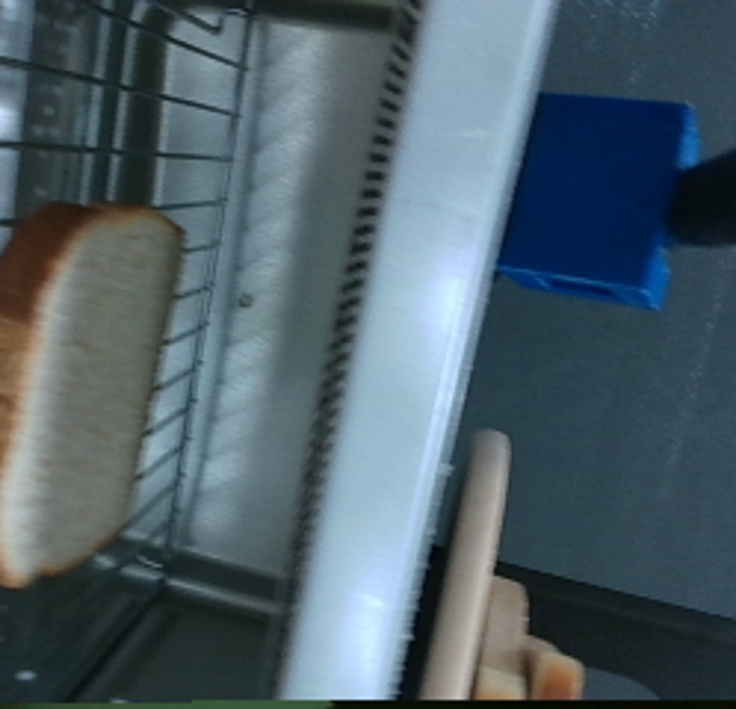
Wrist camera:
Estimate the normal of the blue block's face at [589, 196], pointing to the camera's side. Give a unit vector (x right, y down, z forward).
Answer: [-0.34, -0.07, -0.94]
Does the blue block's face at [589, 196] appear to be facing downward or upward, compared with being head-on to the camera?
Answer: upward
